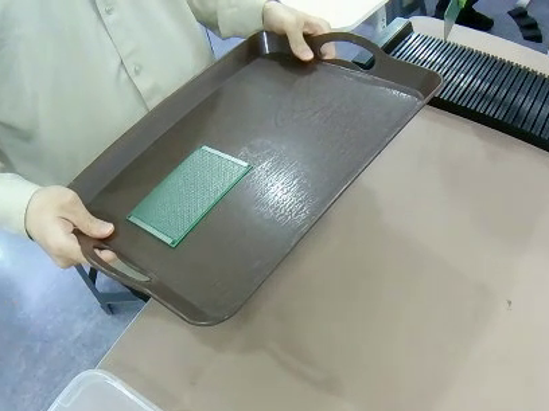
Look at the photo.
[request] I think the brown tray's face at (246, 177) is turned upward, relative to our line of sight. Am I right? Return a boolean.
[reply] True
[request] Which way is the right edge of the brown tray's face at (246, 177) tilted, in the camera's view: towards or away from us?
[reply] Towards
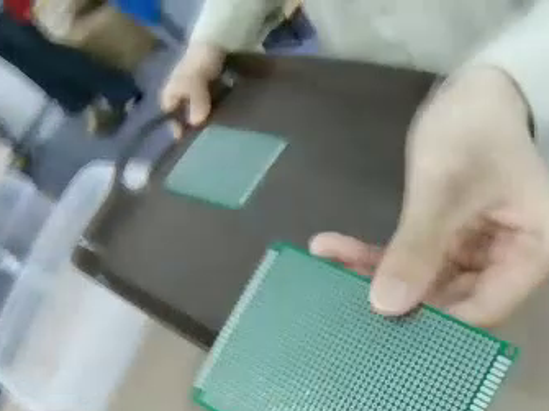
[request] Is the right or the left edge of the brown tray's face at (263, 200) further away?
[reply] Left
